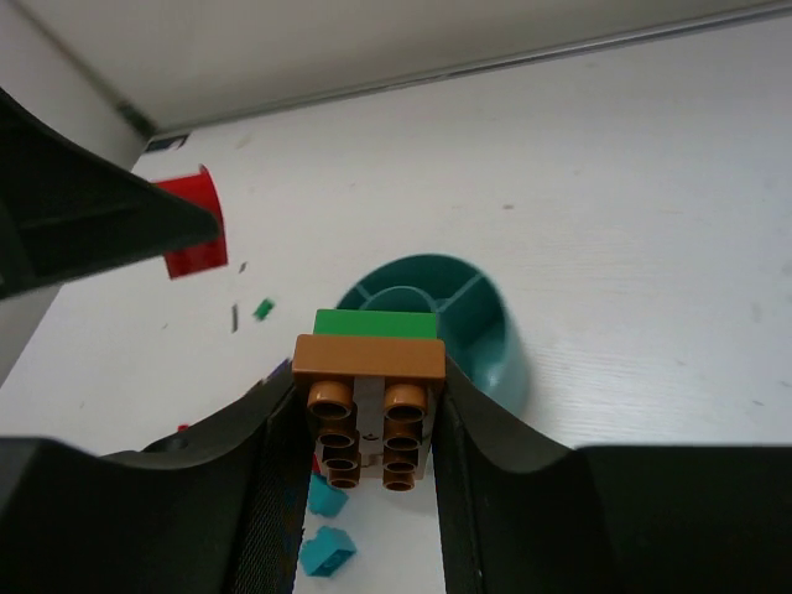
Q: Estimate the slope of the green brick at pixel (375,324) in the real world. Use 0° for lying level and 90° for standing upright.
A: 24°
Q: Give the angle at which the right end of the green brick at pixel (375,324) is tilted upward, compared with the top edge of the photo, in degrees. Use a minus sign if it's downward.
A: -2
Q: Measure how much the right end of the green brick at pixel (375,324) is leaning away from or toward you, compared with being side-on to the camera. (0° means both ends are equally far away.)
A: 2° toward
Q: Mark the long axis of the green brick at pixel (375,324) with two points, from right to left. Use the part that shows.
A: (436,326) and (314,321)
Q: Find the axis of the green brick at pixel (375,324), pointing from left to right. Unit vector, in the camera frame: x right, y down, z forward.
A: [1.00, 0.04, 0.00]
